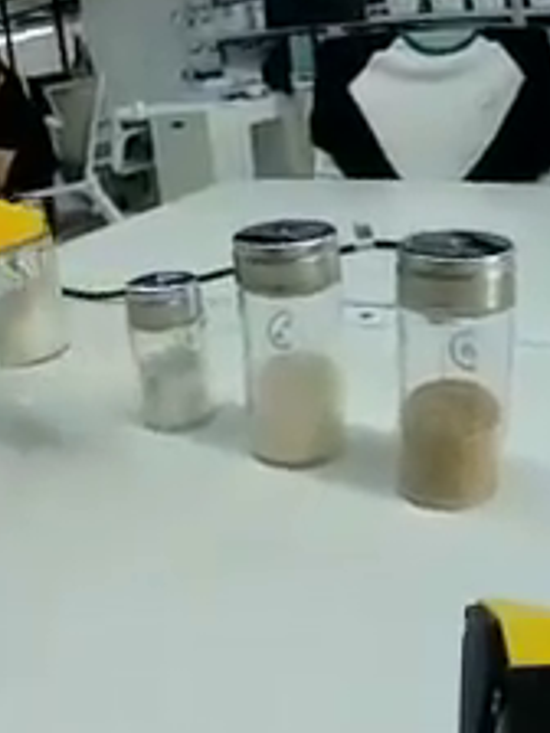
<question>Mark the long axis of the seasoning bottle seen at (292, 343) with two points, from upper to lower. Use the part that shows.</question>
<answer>(283, 220) and (298, 466)</answer>
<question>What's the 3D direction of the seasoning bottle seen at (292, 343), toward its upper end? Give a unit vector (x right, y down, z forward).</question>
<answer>(-0.06, -0.90, -0.43)</answer>
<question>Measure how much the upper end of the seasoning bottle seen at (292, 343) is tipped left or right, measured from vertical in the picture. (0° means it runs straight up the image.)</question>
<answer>3° left</answer>
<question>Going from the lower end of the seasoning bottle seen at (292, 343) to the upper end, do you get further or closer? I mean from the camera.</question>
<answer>closer</answer>
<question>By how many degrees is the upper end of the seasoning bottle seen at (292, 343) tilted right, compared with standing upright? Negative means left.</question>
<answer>1</answer>
